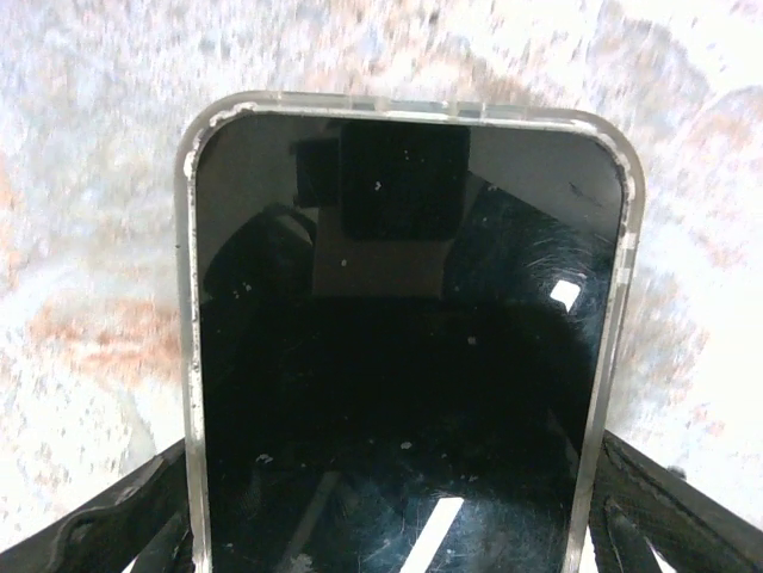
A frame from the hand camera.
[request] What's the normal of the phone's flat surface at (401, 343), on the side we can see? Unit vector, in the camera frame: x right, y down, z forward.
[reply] x=-0.06, y=0.17, z=-0.98
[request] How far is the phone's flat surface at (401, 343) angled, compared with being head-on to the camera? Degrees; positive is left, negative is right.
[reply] 1
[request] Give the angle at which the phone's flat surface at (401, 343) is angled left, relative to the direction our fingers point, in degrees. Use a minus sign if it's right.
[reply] 2
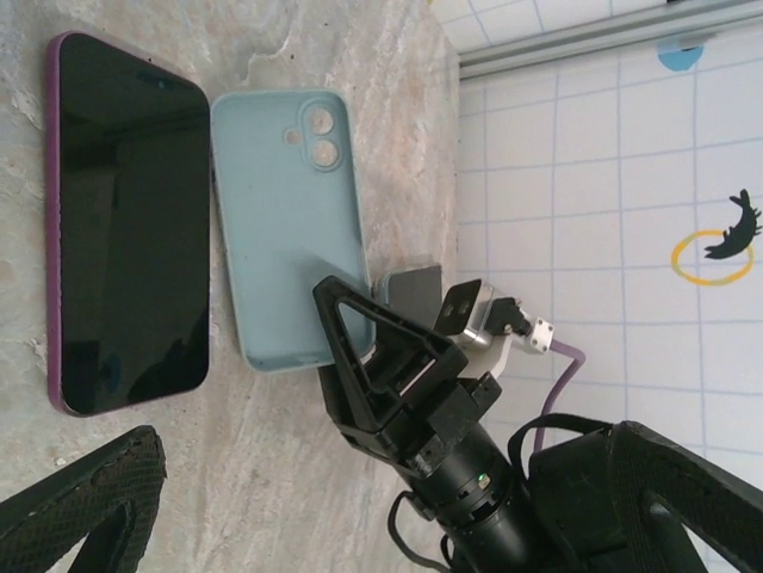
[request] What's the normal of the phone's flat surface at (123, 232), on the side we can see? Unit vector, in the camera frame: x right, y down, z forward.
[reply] x=0.88, y=0.02, z=-0.47
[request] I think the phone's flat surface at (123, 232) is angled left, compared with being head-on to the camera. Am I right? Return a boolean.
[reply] false
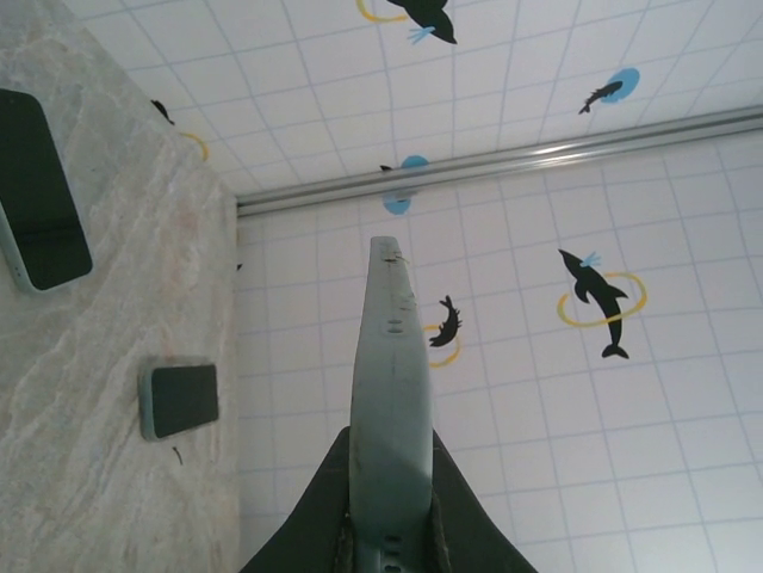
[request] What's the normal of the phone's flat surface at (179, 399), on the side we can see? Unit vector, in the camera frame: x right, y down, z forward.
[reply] x=0.99, y=-0.14, z=-0.09
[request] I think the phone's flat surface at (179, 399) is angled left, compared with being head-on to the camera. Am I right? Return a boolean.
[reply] false
